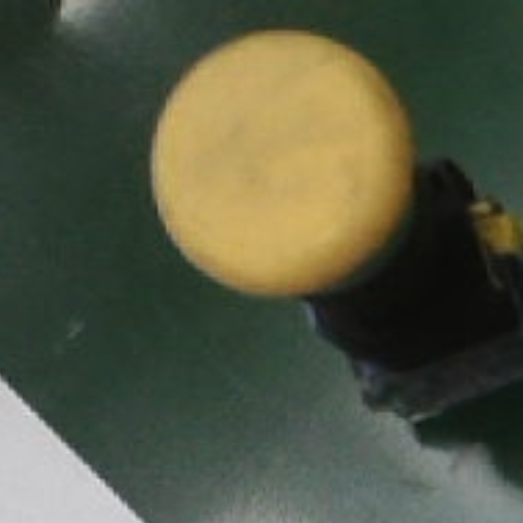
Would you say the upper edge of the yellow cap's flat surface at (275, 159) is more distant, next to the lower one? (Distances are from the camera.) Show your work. Normal (right, down, forward): (-0.41, -0.23, -0.88)
Result: Yep
